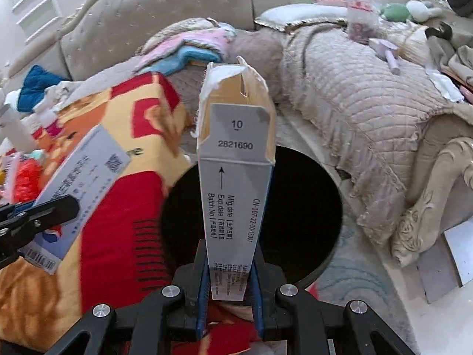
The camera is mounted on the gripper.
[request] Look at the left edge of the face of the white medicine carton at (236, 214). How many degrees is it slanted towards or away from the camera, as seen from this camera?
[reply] 1° away
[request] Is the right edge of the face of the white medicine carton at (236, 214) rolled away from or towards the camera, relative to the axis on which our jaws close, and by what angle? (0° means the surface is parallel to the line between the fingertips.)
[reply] 3° towards
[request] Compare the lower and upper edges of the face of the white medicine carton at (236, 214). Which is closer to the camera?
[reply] upper
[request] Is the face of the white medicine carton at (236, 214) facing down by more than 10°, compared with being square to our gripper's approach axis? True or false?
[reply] true
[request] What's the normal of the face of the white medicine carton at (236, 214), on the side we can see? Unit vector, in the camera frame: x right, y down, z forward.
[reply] x=-0.01, y=0.58, z=-0.81
